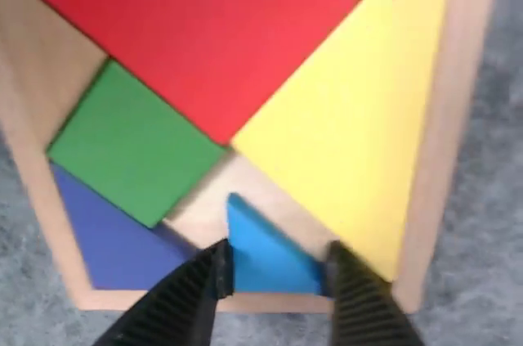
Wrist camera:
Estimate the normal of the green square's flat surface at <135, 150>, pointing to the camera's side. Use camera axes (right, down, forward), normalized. (-0.09, 0.44, -0.89)
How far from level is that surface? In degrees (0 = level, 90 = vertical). 2 degrees
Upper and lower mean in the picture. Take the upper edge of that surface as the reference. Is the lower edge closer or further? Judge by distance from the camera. Further
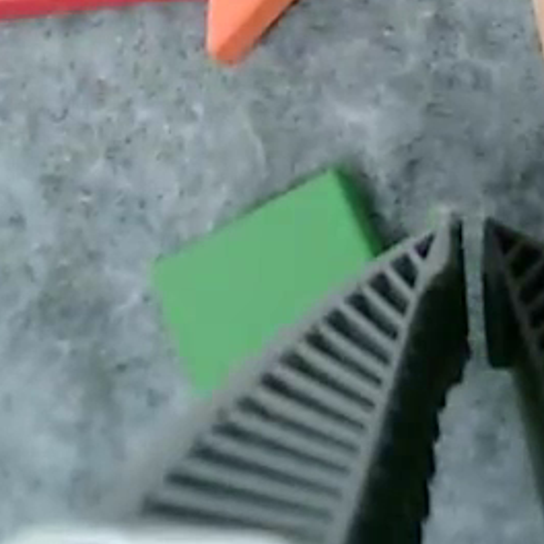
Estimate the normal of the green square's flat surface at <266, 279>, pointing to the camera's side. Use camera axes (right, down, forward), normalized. (-0.46, -0.05, -0.89)
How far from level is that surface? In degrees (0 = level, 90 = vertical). 1 degree
